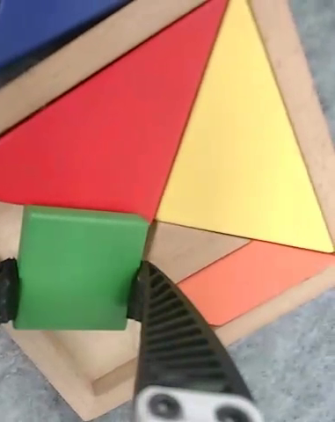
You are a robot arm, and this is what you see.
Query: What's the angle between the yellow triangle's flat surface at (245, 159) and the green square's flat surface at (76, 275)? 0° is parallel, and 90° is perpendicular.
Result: 1 degree.
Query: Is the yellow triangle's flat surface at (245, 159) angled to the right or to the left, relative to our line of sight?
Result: Right.
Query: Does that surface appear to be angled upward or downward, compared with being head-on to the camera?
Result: Down.
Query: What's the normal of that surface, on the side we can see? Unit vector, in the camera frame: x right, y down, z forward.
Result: [0.38, 0.33, -0.86]
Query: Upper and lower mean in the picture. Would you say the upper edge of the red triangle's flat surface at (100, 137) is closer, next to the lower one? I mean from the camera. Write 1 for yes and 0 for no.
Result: 1
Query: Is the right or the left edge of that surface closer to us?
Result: Left.
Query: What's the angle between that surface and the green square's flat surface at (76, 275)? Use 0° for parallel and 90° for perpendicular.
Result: 1 degree.
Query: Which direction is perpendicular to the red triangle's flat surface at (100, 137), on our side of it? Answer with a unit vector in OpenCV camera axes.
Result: [0.38, 0.33, -0.86]
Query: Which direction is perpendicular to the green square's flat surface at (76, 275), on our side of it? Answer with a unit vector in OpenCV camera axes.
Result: [0.38, 0.34, -0.86]
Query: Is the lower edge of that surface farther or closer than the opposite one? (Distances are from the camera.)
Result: Farther.
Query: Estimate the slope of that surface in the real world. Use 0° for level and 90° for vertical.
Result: 2 degrees.
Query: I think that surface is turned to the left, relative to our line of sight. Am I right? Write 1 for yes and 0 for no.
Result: 0
